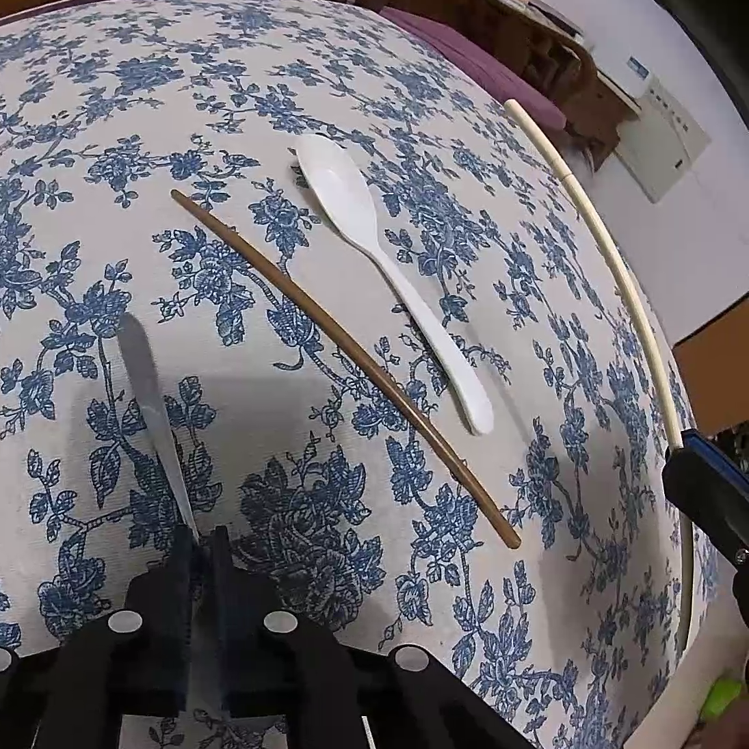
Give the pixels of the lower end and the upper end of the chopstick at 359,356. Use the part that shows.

516,548 and 170,191

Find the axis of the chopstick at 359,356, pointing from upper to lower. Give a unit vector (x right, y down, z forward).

(0.70, 0.72, -0.01)

